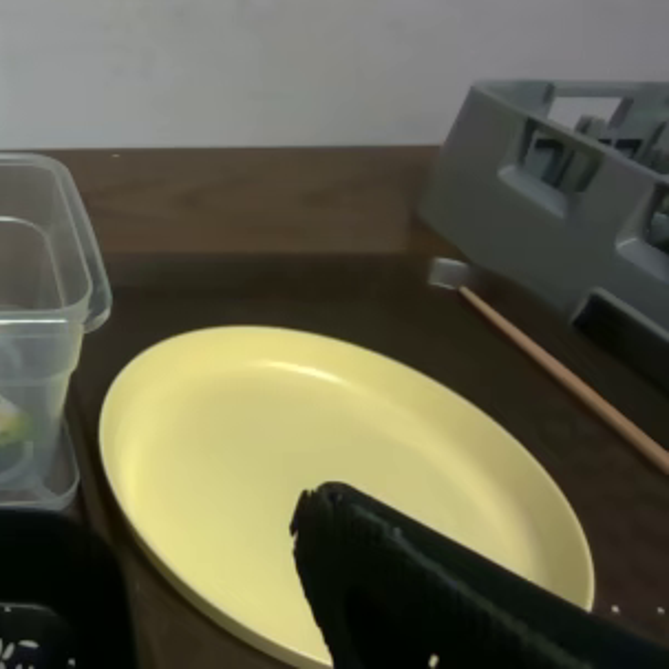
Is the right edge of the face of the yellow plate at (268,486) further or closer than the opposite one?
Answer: further
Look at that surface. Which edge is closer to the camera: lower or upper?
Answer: the lower edge
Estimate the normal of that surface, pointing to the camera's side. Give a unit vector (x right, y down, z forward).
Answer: [0.30, -0.79, -0.54]
